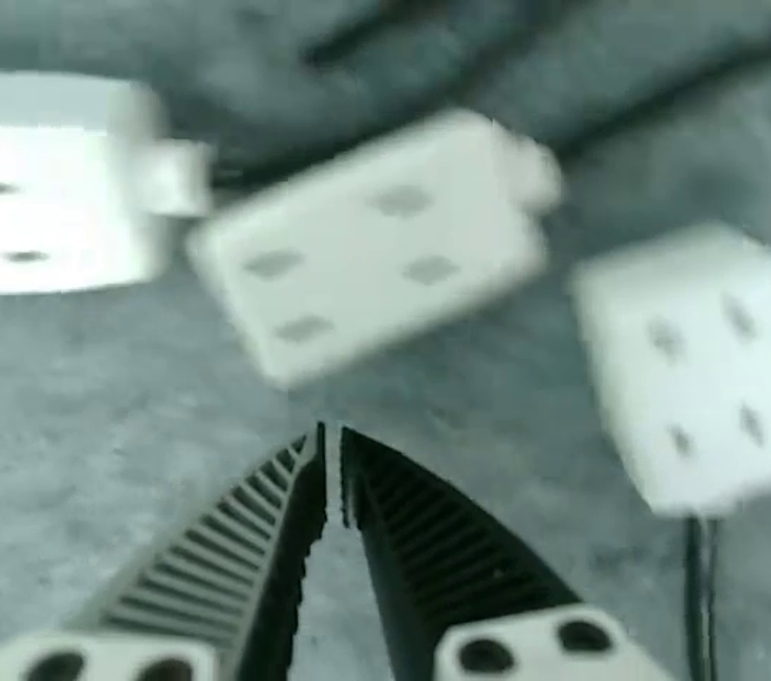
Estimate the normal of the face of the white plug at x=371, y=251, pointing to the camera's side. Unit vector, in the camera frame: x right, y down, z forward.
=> x=0.14, y=0.29, z=-0.95
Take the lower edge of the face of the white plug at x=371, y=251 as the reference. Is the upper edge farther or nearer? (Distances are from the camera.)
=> nearer
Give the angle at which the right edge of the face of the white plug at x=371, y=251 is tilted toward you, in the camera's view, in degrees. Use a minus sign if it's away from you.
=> -7
